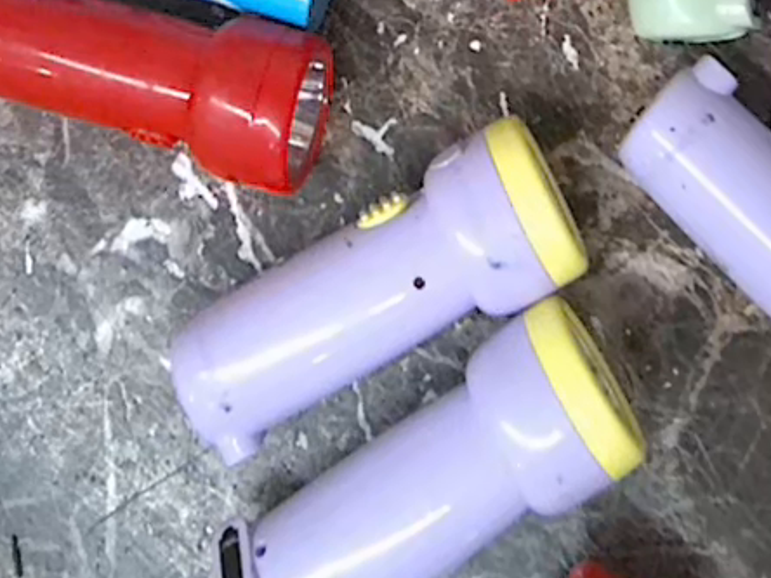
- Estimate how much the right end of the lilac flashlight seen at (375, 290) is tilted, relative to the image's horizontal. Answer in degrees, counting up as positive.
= 31
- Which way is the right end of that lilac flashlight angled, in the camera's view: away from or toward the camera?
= toward
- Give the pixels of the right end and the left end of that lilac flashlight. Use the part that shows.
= (557, 181) and (181, 406)
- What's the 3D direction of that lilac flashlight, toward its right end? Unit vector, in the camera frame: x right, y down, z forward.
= (0.86, -0.45, -0.24)
